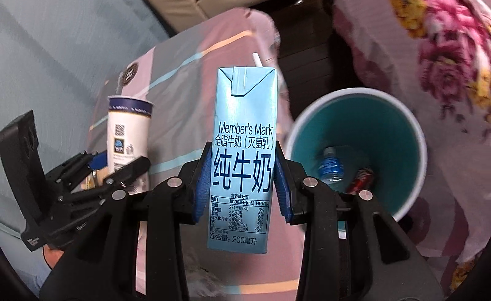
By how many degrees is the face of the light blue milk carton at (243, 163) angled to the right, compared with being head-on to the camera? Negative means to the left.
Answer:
-8
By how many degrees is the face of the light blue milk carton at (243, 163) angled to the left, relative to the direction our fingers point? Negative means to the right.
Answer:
10
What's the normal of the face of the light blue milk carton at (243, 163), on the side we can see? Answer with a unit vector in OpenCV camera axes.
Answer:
x=-0.13, y=0.02, z=-0.99
